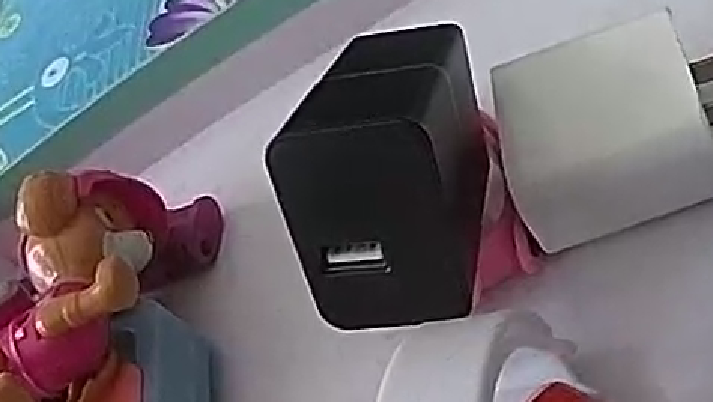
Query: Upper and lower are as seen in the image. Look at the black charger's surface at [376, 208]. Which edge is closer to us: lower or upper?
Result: the upper edge
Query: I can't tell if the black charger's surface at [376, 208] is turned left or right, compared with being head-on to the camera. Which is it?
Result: left
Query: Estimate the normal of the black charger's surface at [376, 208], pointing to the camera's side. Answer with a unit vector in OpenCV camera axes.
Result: x=-0.26, y=0.51, z=-0.82
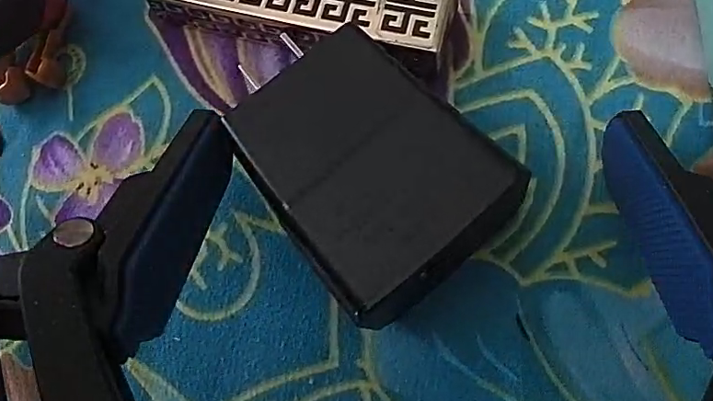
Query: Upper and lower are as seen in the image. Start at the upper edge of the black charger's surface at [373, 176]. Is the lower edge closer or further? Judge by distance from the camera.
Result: closer
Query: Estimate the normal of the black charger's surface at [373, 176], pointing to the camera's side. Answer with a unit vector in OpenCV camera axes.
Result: x=-0.22, y=-0.27, z=-0.94
